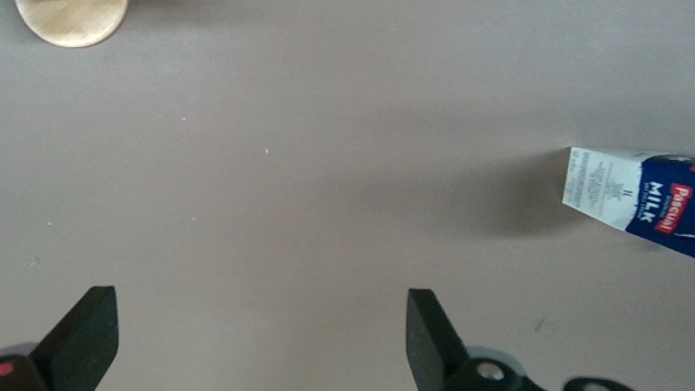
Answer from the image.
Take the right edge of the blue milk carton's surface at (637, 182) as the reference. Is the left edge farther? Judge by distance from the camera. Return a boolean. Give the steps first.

Normal (right, down, forward): [-0.95, -0.09, -0.29]
Result: True

